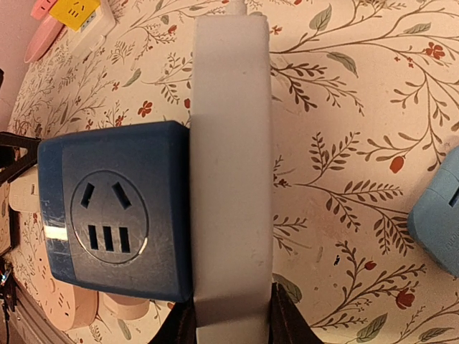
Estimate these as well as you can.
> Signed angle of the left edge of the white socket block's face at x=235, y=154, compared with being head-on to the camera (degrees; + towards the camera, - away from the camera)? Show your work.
Normal (right, down, forward): x=-0.04, y=-0.01, z=-1.00
Result: -1
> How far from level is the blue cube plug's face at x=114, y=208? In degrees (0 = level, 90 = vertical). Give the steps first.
Normal (right, down, forward): x=-0.08, y=0.03, z=-1.00
Up: x=-0.41, y=-0.19, z=-0.89
Result: 24°
